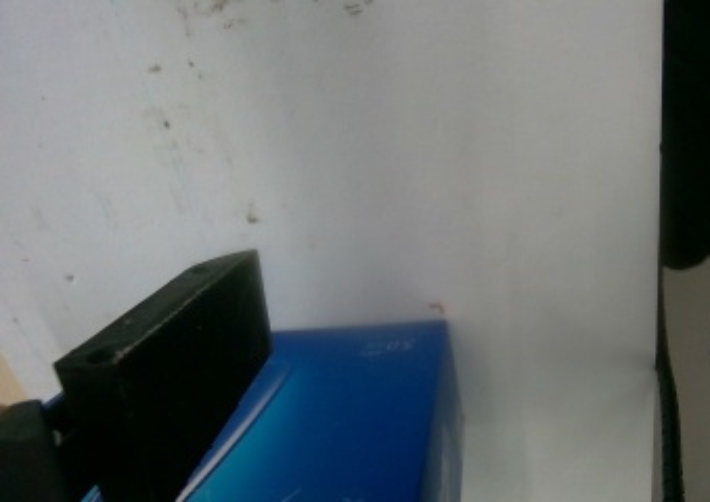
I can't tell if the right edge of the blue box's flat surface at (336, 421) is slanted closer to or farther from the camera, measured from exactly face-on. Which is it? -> Closer
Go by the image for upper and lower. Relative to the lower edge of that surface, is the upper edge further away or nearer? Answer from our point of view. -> Further away
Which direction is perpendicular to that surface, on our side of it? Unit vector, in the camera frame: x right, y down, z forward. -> x=-0.16, y=-0.93, z=-0.33
